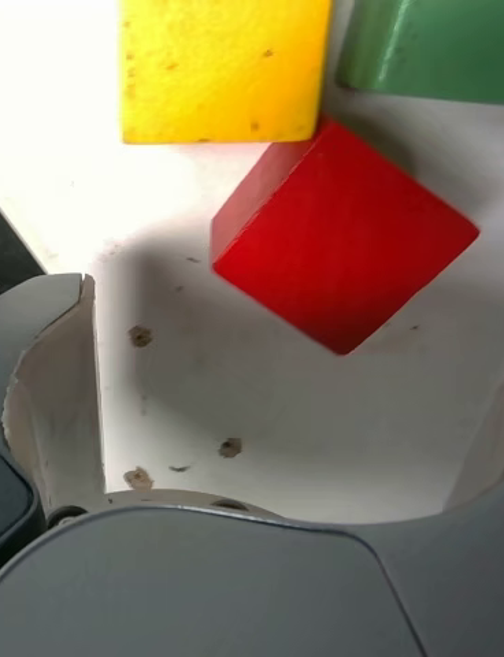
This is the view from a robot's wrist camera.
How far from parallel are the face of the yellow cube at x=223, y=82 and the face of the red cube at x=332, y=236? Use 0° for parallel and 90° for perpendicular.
2 deg

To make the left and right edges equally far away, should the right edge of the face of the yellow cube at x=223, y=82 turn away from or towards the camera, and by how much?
turn it 3 deg towards the camera

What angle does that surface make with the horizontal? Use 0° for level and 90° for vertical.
2 deg

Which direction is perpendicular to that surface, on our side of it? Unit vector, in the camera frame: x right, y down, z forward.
[0.08, 0.46, -0.88]

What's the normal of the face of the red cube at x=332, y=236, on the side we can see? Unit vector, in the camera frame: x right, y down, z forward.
[0.08, 0.44, -0.89]

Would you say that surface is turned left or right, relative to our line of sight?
right

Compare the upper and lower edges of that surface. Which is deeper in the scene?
the lower edge

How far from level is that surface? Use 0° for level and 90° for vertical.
2 deg

